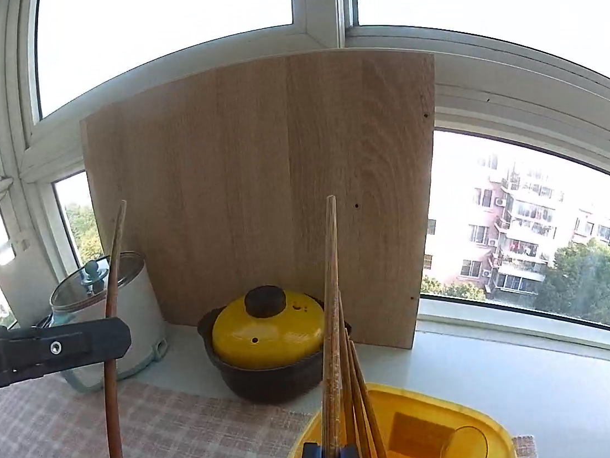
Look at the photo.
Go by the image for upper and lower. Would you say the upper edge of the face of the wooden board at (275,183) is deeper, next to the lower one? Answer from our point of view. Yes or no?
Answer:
No
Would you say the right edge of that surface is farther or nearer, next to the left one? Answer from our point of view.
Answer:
Nearer
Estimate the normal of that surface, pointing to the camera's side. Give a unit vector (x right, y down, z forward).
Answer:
x=-0.27, y=0.28, z=-0.92
